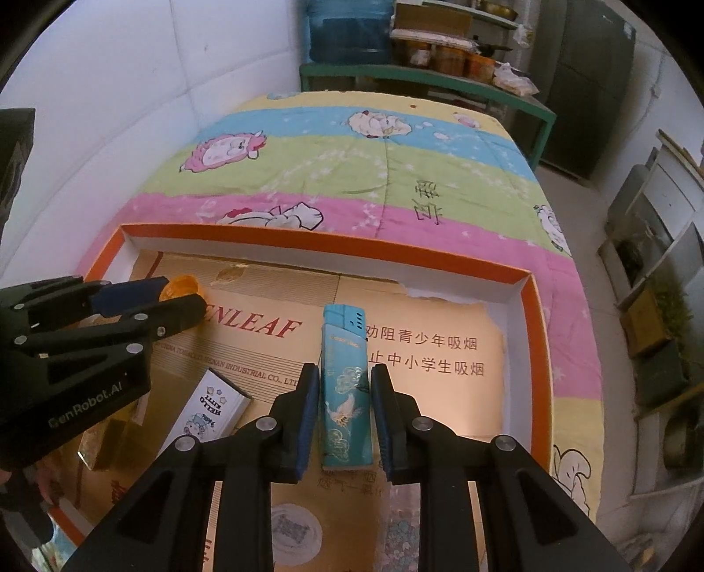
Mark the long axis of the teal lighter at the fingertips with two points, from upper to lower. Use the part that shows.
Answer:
x=342, y=303 and x=348, y=470
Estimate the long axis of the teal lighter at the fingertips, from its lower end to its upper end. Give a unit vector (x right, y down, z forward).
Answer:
x=-0.05, y=-0.80, z=0.59
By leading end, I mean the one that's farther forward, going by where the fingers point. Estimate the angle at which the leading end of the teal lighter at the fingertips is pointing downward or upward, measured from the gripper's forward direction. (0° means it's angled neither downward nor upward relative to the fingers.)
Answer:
up by 42°
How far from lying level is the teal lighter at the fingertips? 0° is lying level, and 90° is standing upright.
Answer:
1°
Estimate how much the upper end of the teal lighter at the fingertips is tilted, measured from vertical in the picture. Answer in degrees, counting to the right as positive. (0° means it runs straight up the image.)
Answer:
-2
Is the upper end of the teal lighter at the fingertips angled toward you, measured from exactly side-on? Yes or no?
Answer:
no
